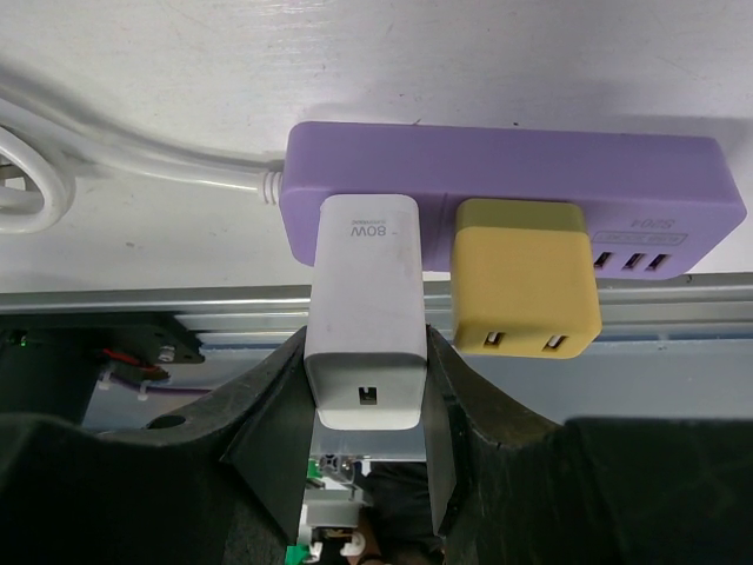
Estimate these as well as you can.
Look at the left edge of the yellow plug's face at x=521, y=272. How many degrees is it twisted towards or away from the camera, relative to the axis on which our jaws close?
away from the camera by 2°
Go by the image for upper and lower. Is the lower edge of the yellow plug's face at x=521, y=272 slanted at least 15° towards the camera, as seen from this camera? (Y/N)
Y
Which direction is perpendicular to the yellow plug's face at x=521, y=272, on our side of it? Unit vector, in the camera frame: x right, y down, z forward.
x=-0.07, y=-0.48, z=-0.88
